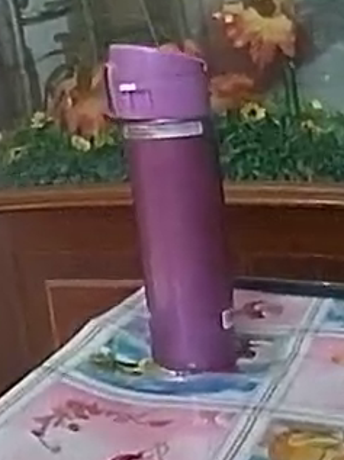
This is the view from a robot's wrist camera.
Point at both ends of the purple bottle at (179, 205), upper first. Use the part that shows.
(156, 41) and (192, 372)

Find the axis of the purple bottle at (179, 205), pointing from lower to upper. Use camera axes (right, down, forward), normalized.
x=-0.07, y=-0.98, z=-0.21

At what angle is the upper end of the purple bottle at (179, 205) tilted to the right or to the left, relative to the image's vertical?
to the left by 6 deg

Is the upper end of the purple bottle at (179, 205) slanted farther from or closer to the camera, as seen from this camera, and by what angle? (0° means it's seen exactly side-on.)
closer to the camera by 11 deg

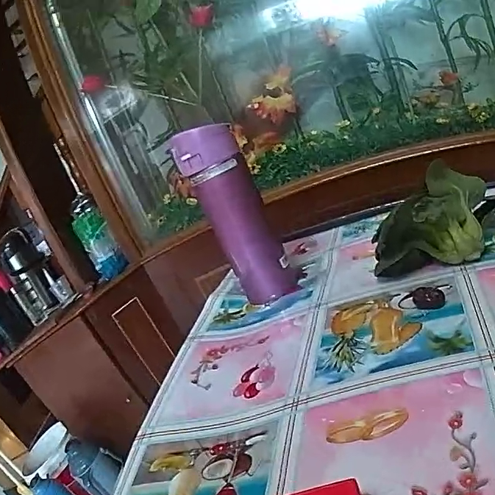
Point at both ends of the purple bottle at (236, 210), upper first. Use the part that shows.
(197, 123) and (277, 299)

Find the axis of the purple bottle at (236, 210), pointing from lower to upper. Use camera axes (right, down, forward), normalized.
x=-0.43, y=-0.87, z=-0.24

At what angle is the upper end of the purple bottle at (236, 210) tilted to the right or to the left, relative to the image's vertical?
to the left by 24 deg

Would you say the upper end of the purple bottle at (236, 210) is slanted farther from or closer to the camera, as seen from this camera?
closer to the camera

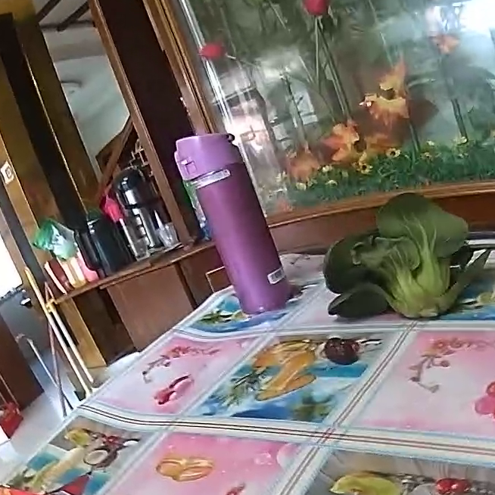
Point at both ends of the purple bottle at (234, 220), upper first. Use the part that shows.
(199, 130) and (270, 312)

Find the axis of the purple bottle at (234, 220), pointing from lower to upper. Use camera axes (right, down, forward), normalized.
x=-0.35, y=-0.92, z=-0.15

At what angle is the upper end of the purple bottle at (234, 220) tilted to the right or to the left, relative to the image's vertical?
to the left by 21 deg

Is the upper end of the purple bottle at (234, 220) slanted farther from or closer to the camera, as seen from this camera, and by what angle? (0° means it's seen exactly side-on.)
closer to the camera by 5 deg

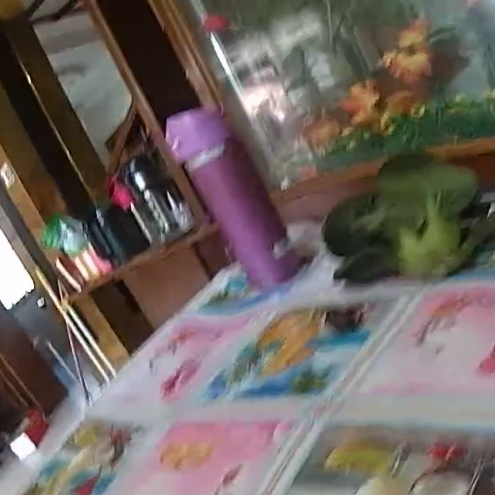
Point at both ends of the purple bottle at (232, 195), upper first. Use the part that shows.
(184, 109) and (281, 283)

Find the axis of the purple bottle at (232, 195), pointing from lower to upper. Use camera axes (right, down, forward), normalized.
x=-0.48, y=-0.86, z=-0.17

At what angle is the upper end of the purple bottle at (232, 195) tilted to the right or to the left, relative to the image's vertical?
to the left by 29 deg

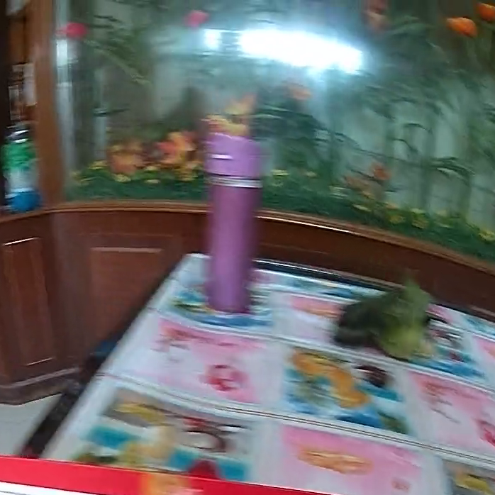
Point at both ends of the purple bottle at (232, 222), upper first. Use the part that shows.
(235, 133) and (226, 312)

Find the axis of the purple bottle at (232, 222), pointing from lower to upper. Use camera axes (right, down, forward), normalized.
x=0.09, y=-0.96, z=-0.27

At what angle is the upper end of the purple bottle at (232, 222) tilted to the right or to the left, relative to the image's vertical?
to the right by 3 deg

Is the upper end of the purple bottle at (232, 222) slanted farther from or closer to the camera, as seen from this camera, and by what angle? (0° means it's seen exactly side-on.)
closer to the camera by 13 deg

